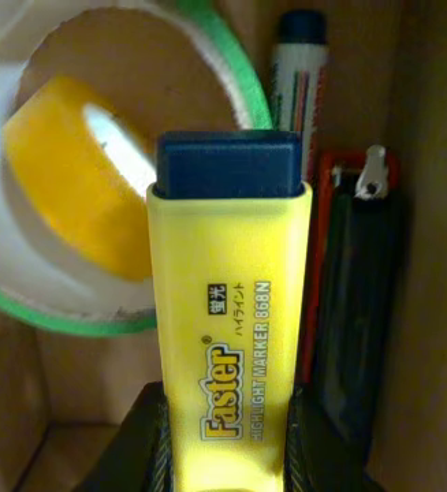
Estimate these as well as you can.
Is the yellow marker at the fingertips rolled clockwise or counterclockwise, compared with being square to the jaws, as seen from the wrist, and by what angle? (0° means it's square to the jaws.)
Counterclockwise by 1°.
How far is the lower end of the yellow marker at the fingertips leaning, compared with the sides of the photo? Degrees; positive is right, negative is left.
0
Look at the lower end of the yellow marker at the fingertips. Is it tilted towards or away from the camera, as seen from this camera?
Away.
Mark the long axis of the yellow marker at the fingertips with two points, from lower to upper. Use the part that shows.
x=231, y=491 and x=228, y=131
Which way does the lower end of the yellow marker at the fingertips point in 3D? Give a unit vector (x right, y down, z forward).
x=0.01, y=0.93, z=0.37
